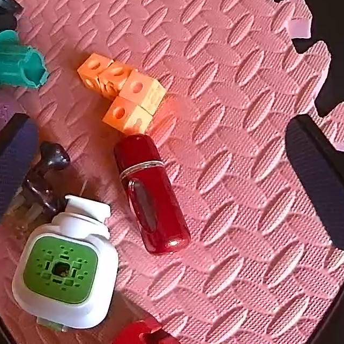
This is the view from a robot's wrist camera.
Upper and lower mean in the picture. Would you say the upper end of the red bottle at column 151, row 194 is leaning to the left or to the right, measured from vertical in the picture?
left
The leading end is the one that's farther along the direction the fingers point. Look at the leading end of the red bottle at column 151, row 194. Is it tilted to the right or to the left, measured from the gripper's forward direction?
left
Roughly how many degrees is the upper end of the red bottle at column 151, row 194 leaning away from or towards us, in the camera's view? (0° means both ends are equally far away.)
away by 12°
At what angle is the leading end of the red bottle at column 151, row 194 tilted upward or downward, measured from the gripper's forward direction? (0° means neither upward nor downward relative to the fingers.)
up by 33°
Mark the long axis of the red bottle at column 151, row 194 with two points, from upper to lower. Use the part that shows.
column 131, row 135 and column 172, row 252
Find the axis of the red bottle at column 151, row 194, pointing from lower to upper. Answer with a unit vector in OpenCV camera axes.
[-0.34, -0.91, 0.25]
